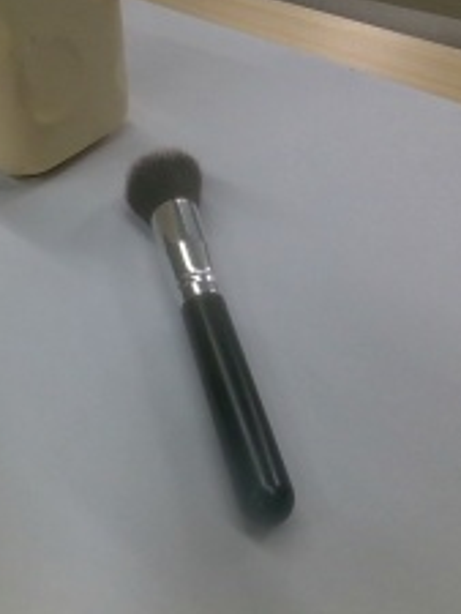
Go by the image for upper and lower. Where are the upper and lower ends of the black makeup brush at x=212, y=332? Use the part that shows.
x=152, y=154 and x=276, y=523
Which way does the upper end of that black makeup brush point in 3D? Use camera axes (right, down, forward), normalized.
[-0.28, -0.76, 0.59]
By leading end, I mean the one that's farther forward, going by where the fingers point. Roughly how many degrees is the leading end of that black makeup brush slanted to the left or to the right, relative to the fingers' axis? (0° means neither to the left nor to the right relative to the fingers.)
to the left by 13 degrees
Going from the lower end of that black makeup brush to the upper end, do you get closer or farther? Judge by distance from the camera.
farther
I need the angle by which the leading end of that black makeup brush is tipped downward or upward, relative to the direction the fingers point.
upward by 31 degrees
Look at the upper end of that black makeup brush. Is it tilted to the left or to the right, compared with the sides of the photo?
to the left
